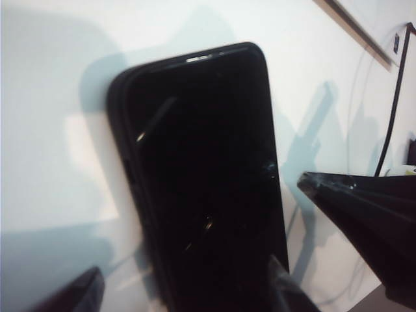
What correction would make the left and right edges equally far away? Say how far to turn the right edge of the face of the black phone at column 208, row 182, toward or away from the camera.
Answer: turn it toward the camera by 46 degrees
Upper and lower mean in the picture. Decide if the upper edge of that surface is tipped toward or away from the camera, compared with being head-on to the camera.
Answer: toward the camera
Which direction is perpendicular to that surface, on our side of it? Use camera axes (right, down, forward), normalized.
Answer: x=0.71, y=0.13, z=-0.69
